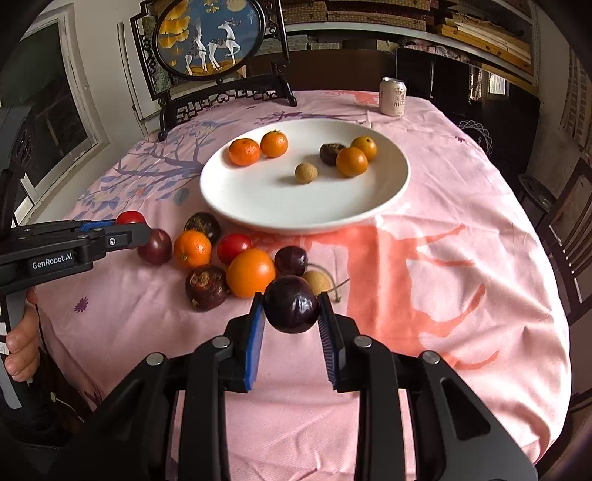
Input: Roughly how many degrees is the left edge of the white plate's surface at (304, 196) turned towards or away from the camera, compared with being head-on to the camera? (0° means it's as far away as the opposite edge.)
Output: 8 deg away
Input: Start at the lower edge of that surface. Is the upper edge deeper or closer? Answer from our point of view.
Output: Deeper
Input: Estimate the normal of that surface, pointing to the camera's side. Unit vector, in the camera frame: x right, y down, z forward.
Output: [-0.11, -0.63, -0.77]
